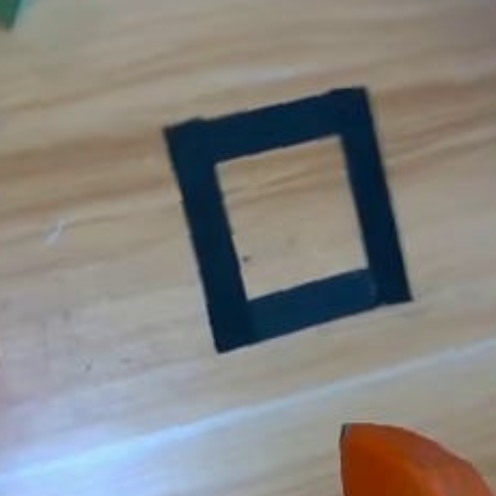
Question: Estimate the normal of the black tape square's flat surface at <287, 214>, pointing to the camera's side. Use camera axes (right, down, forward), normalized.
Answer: x=0.40, y=-0.15, z=-0.90

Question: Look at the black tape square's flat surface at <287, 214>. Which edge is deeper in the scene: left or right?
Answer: right

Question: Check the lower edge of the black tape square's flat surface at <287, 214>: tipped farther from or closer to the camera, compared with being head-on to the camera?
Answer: closer

